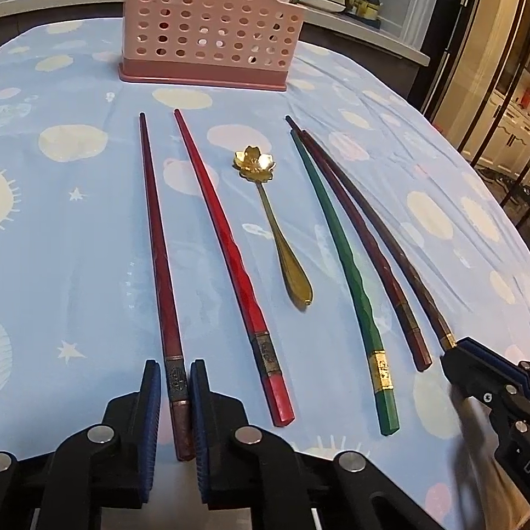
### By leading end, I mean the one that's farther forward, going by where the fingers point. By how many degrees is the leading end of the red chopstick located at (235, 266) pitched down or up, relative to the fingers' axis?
39 degrees up

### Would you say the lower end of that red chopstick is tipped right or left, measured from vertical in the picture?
Right

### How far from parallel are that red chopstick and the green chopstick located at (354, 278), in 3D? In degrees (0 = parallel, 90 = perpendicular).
12 degrees

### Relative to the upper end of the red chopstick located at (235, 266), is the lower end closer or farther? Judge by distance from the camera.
Closer

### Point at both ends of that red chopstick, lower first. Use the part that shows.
(285, 425) and (175, 109)

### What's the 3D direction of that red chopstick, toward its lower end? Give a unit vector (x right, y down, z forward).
x=0.32, y=0.78, z=-0.54

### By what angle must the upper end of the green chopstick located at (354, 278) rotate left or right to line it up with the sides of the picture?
Turn it 18 degrees right

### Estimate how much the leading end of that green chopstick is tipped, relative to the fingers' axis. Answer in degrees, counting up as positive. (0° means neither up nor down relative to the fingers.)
38

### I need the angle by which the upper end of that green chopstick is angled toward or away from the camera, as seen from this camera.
41 degrees away

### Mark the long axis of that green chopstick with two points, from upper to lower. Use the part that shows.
(291, 130) and (390, 434)

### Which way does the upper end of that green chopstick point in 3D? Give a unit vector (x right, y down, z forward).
x=-0.13, y=-0.78, z=0.62

